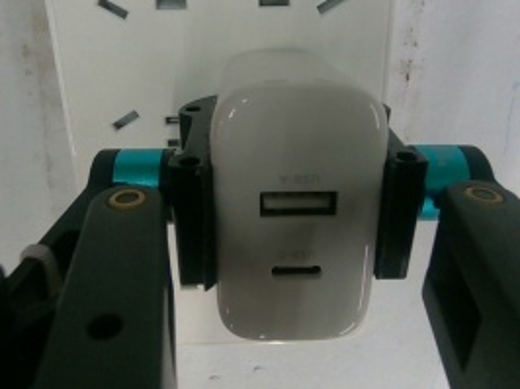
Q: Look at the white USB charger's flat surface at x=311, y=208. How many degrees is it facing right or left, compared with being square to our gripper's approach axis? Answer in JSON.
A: {"direction": "none", "degrees": 0}
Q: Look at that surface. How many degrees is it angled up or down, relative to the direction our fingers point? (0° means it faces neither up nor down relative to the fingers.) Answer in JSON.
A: {"direction": "none", "degrees": 0}
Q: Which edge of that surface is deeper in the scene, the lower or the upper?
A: the lower edge
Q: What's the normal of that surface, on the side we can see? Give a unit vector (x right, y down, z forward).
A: [0.03, 0.40, -0.92]
